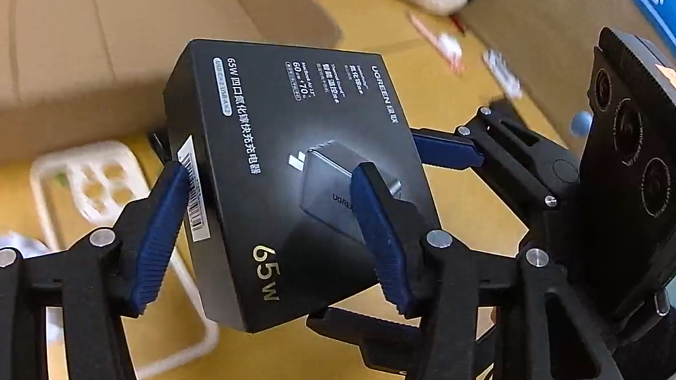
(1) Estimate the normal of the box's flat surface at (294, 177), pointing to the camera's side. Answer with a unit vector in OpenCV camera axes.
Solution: x=0.57, y=-0.23, z=-0.79
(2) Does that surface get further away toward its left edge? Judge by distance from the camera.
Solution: no
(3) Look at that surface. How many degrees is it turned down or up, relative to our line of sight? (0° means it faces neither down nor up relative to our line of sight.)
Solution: 17 degrees up
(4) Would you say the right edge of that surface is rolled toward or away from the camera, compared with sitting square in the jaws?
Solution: away
